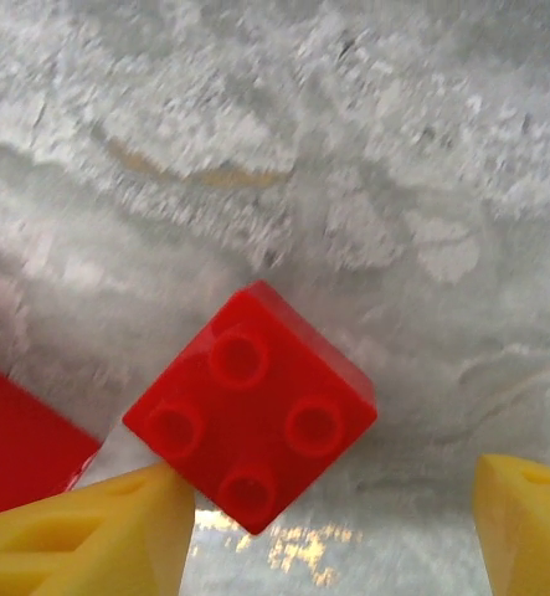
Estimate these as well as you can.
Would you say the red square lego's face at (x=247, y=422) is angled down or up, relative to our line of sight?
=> down
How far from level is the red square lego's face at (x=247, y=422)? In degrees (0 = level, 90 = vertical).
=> 3 deg
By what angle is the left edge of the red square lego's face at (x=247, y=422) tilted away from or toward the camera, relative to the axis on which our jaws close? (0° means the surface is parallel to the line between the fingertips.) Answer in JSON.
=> {"direction": "toward", "degrees": 2}
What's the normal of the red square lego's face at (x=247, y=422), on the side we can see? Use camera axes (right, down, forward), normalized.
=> [-0.08, 0.11, -0.99]
